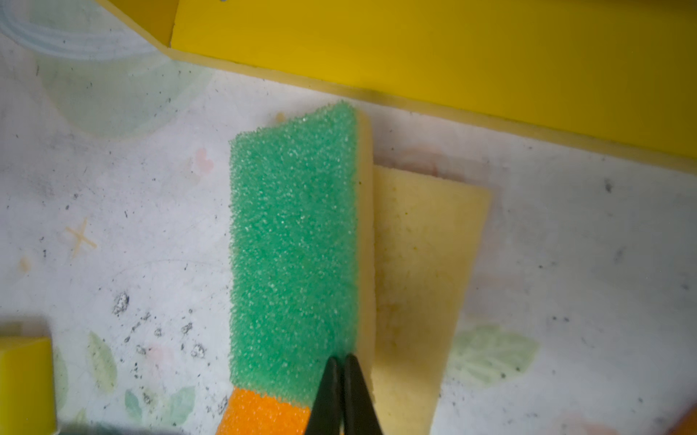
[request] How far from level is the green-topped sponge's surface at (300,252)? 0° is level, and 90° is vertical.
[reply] 11°
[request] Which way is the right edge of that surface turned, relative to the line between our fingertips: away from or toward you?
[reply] toward me
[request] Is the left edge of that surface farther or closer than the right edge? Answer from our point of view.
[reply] farther
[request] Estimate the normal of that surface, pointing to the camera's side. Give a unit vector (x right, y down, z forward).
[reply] [-0.37, -0.09, -0.92]
